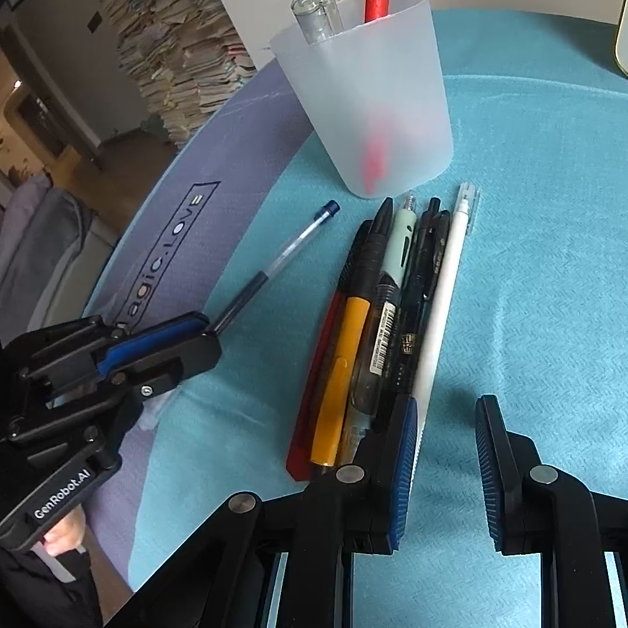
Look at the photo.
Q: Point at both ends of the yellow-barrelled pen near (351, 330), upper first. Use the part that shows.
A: (388, 197) and (322, 466)
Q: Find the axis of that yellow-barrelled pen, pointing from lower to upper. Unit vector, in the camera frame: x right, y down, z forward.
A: [0.27, -0.92, 0.29]
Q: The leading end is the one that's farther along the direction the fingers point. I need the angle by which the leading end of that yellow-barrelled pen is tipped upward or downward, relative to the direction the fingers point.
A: 53 deg upward.
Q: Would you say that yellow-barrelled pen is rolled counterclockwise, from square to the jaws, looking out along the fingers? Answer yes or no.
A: No.
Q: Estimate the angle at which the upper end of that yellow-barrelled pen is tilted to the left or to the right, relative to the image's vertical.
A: 14 deg to the right.
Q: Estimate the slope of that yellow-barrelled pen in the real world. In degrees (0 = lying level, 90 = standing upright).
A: 1 deg.
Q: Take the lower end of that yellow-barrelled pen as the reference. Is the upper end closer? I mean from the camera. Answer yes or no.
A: No.
